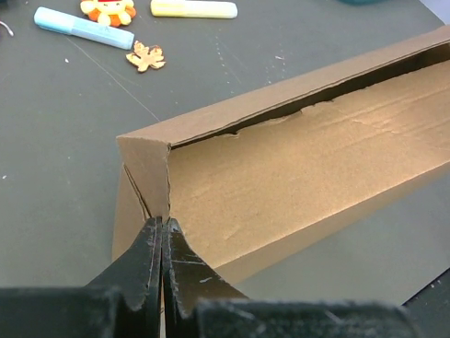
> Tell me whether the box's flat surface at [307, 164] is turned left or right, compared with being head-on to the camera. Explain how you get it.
Normal (right, down, forward): x=0.25, y=-0.54, z=-0.81
Result: Right
